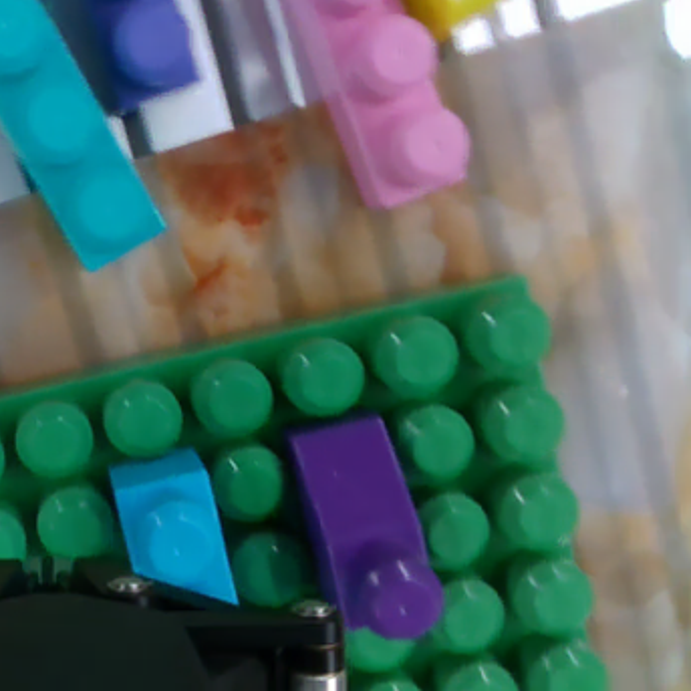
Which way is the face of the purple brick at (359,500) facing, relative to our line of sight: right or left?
right
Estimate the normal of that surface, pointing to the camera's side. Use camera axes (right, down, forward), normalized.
(0.13, -0.27, -0.95)
